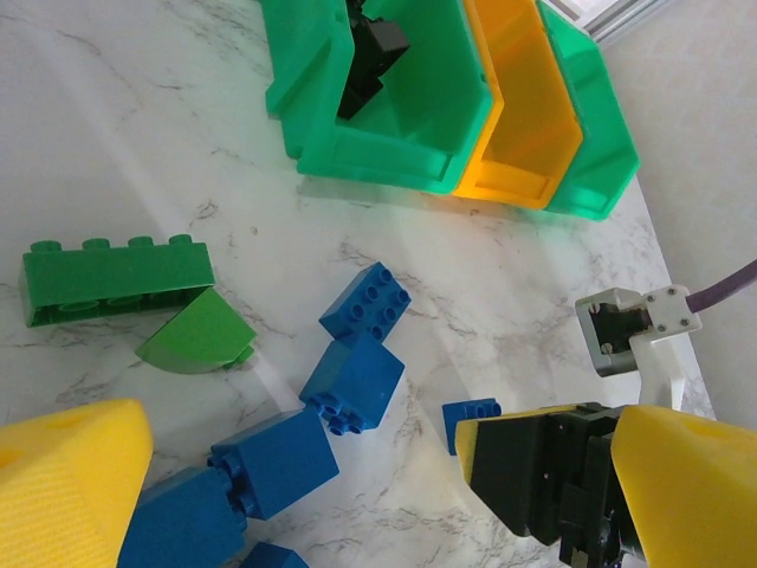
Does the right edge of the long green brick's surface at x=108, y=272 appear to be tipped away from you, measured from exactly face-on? yes
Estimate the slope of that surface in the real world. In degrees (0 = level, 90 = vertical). 1°
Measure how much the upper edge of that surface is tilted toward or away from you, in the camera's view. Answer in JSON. {"direction": "away", "degrees": 19}
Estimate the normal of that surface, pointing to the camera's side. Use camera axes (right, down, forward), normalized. x=0.61, y=-0.31, z=-0.73
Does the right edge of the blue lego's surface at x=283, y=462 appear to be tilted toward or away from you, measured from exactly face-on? away
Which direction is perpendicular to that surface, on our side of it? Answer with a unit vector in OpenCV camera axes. x=0.62, y=-0.29, z=-0.73
